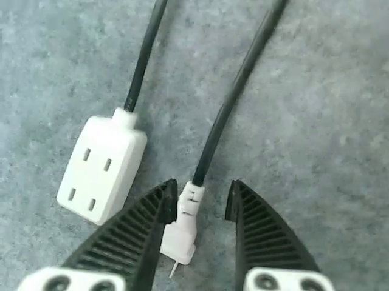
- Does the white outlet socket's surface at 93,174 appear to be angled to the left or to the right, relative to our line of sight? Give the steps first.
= Normal (right, down, forward): (-0.22, 0.02, -0.97)
Result: Left
